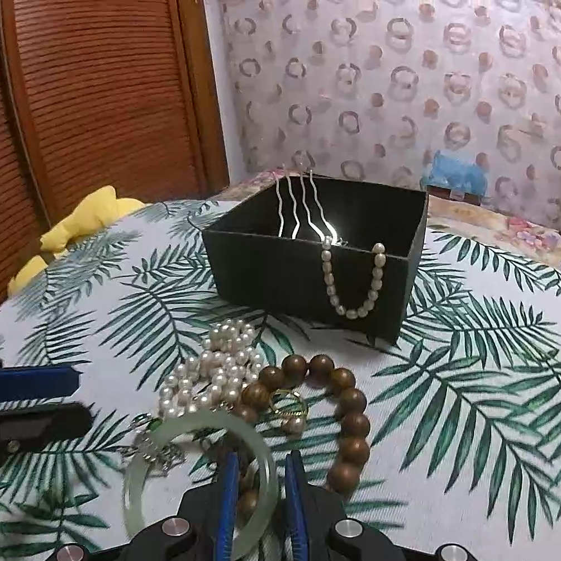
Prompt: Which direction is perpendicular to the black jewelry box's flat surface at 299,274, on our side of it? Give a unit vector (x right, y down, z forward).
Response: x=-0.43, y=0.55, z=-0.72

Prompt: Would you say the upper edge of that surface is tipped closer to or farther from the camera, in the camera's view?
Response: closer to the camera

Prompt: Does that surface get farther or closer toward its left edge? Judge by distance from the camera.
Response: farther

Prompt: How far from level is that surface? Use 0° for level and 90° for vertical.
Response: 88 degrees

